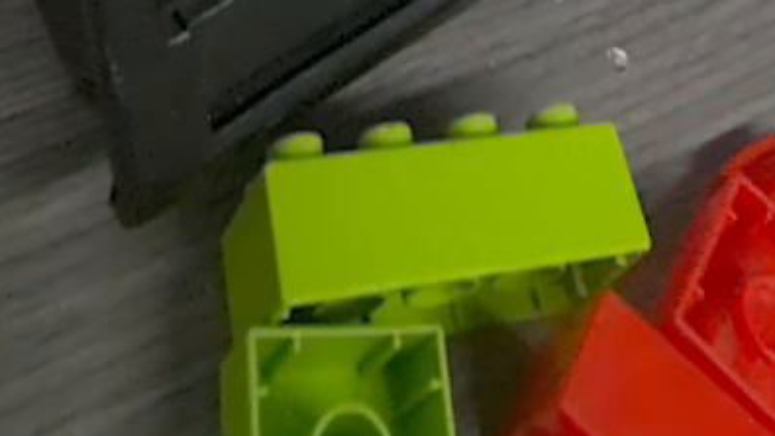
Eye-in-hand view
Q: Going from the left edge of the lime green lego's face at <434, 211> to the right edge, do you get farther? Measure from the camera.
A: yes
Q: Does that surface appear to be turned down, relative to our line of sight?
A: no
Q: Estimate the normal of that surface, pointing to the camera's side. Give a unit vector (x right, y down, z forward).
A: [0.31, -0.30, -0.90]
